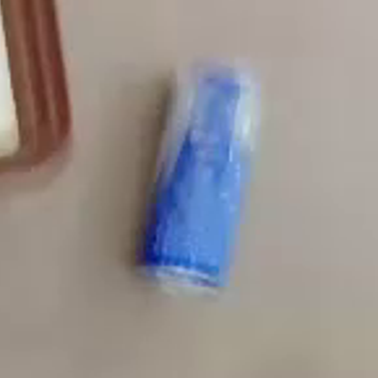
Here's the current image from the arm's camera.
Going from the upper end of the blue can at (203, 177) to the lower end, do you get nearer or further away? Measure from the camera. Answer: nearer
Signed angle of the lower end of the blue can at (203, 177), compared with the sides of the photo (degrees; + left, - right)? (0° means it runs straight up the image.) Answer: 10
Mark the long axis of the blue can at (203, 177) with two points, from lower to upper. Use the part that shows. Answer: (184, 289) and (224, 64)
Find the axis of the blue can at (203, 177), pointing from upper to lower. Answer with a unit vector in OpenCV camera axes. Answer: x=-0.17, y=0.96, z=-0.23
